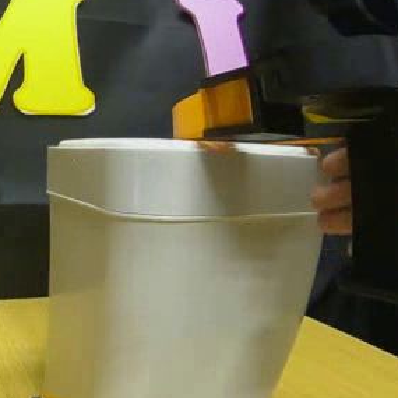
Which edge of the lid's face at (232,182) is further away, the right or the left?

right

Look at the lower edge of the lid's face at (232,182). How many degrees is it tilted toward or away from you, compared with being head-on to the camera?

6° away

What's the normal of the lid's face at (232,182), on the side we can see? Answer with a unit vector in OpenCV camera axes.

[0.54, 0.13, -0.83]

